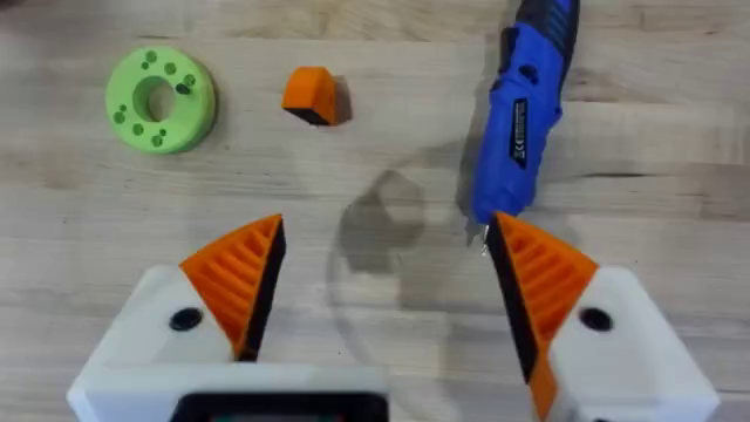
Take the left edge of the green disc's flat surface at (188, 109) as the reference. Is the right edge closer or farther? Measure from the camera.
closer
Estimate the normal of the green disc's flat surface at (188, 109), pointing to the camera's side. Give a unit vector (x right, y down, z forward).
(-0.10, 0.06, -0.99)
